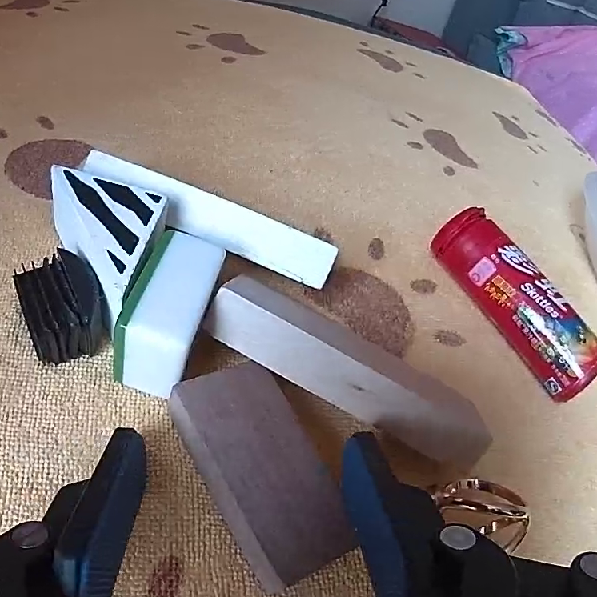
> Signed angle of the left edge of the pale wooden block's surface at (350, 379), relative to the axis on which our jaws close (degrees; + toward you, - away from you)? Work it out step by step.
Normal (right, down, forward): [-0.09, 0.15, -0.99]
Line between the fingertips: [0.99, 0.01, 0.13]
Result: -12
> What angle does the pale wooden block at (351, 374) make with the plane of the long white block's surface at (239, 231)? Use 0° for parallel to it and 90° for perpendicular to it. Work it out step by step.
Ends: left (216, 293); right (485, 453)
Axis, right to left (right, down, forward): [-0.86, -0.51, 0.02]
Other normal: [0.00, 0.13, -0.99]
Result: 5 deg
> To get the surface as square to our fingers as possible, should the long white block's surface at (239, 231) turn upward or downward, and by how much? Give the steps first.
Normal (right, down, forward): [0.00, 0.13, -0.99]
Fingers: [-0.12, -0.23, 0.96]
Result: turn it 6 deg down
